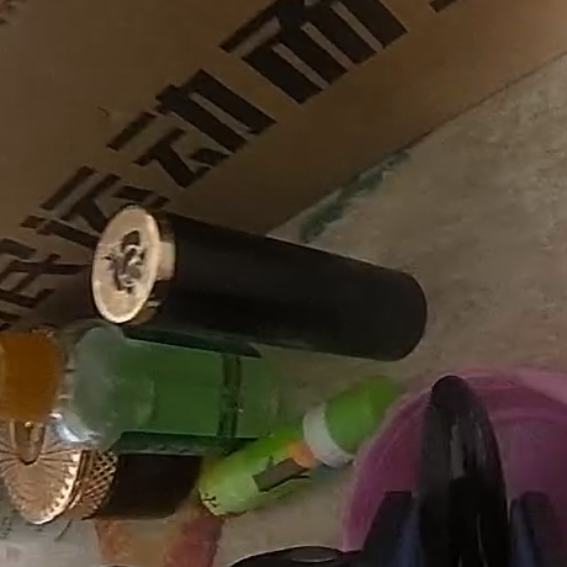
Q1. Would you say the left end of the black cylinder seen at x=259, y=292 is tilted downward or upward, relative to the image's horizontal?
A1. upward

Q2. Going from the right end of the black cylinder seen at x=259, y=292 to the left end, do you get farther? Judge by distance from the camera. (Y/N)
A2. N

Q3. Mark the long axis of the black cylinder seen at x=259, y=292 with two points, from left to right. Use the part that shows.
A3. x=94, y=258 and x=425, y=326

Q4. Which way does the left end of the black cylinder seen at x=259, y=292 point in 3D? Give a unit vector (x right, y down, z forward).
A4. [-0.73, -0.16, -0.66]

